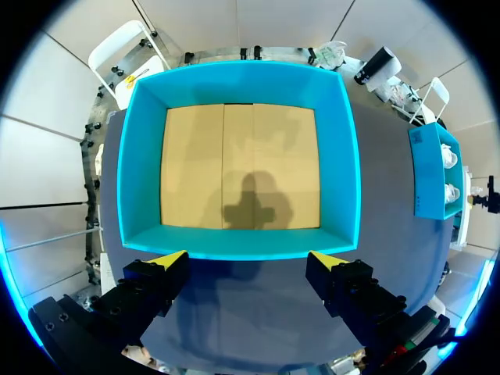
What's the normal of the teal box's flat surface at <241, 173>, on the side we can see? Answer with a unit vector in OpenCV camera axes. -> x=0.01, y=-0.02, z=-1.00
